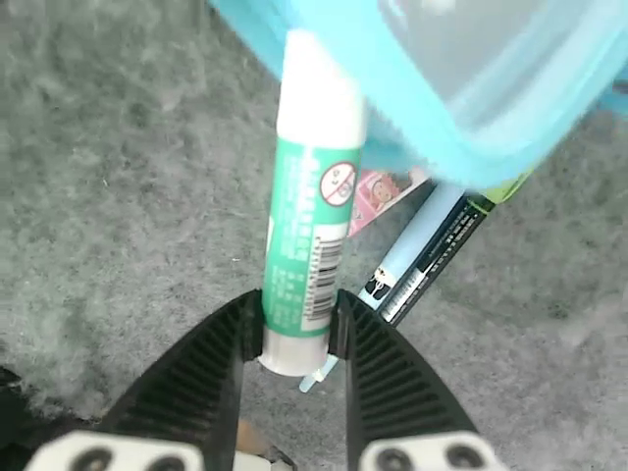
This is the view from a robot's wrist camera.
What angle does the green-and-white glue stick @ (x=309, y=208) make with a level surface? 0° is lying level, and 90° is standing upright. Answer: 1°.
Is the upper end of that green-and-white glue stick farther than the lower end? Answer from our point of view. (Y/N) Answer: N
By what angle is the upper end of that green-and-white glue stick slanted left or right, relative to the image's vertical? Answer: Right by 7°.
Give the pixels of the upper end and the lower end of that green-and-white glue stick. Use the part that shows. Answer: (x=331, y=33) and (x=289, y=375)
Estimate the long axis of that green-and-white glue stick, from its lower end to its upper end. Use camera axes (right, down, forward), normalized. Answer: [0.12, -0.92, -0.37]
